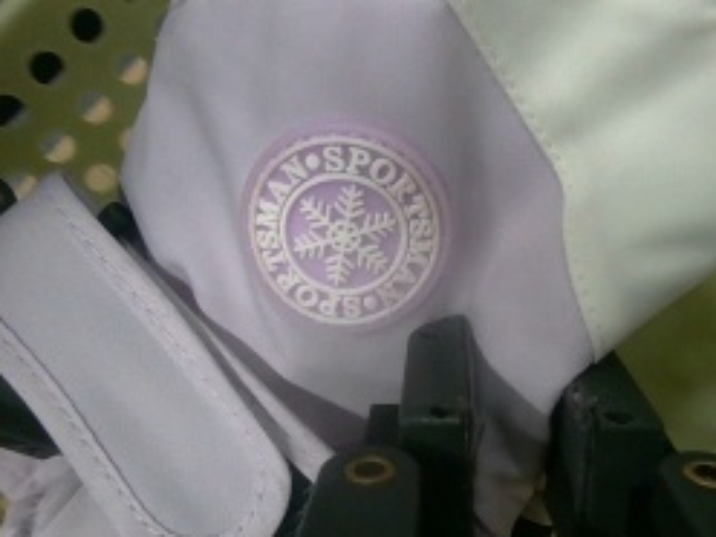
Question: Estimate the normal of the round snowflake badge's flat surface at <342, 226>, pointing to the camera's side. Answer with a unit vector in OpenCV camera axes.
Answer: (-0.18, 0.08, -0.98)

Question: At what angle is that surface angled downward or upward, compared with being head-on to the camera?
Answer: 1° downward

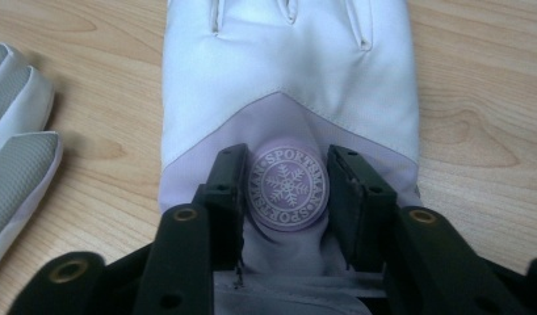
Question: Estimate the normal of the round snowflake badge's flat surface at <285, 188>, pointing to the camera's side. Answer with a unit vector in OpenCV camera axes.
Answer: (0.04, -0.15, -0.99)

